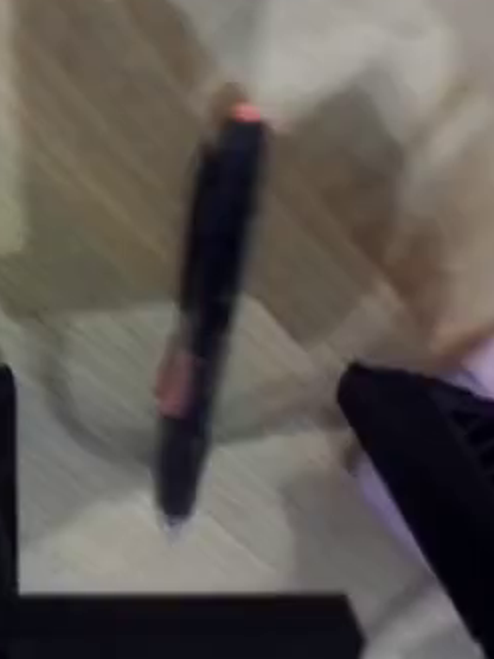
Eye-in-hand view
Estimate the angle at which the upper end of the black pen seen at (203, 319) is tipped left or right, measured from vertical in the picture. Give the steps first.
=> Ends: upper (238, 104); lower (169, 527)
Result: 9 deg right
